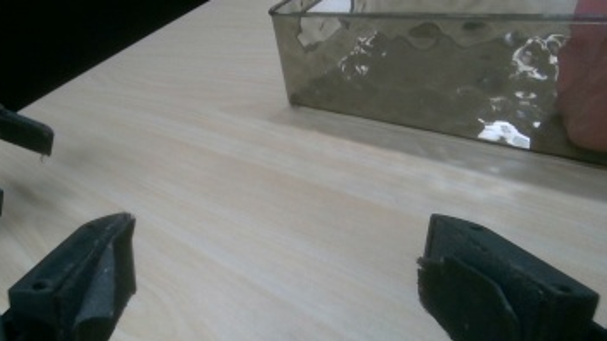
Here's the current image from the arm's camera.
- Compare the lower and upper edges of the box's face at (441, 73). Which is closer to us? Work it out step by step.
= Normal (right, down, forward): [-0.55, 0.62, -0.56]
Result: upper
